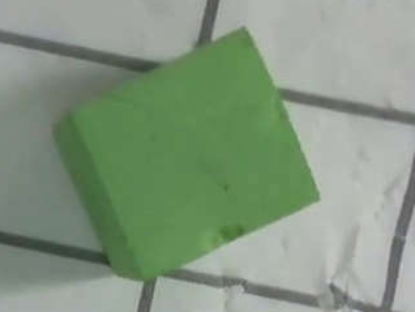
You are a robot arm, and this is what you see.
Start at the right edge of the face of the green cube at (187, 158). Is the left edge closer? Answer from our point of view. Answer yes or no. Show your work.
Normal (right, down, forward): (0.23, -0.08, -0.97)
Result: yes
